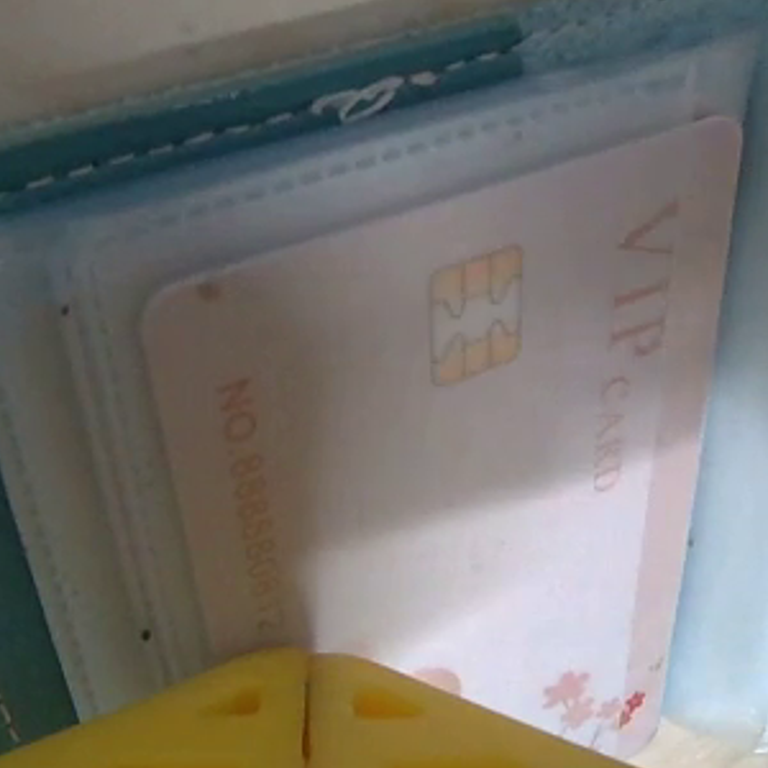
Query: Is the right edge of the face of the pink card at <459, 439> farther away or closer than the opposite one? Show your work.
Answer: Normal (right, down, forward): x=0.45, y=0.50, z=-0.74
Result: farther away
